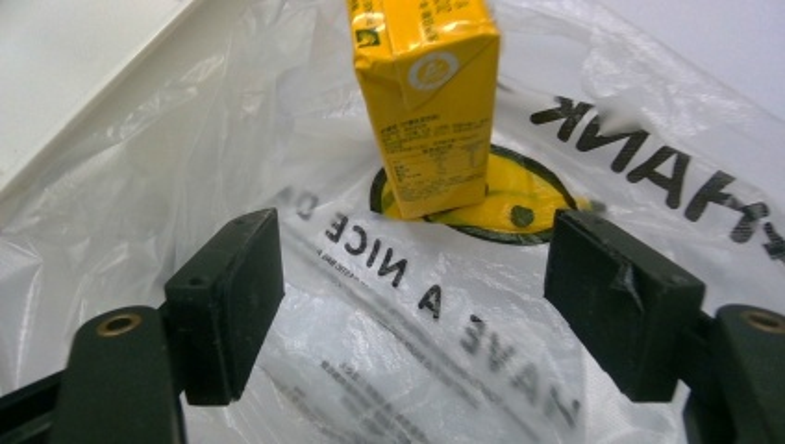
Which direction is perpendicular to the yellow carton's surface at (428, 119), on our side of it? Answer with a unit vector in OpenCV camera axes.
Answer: x=0.13, y=0.89, z=-0.43
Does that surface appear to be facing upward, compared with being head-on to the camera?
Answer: no
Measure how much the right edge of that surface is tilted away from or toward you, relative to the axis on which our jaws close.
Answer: 8 deg away
